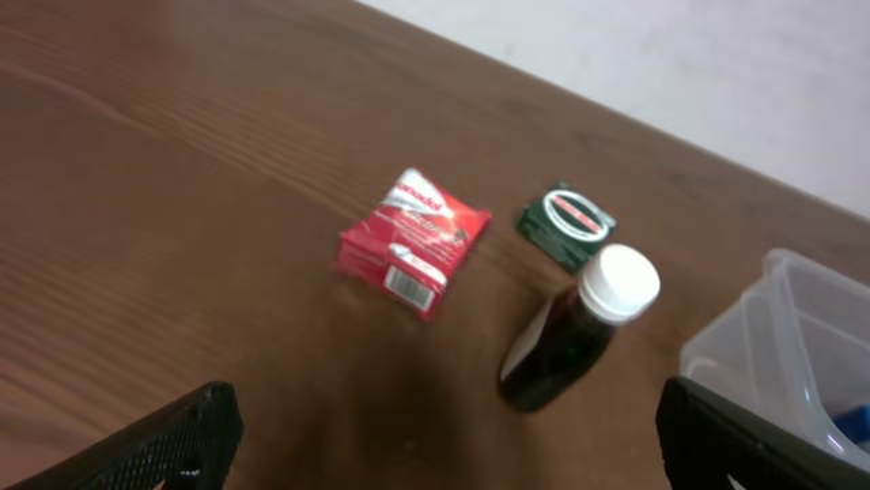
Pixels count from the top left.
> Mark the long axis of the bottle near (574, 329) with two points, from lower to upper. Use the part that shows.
(507, 402) and (643, 255)
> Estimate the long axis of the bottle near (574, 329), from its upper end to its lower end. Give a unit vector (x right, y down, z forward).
x=-0.34, y=0.70, z=0.63
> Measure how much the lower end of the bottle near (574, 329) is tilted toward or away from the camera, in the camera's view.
40 degrees away from the camera
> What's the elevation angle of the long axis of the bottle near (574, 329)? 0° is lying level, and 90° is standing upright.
82 degrees
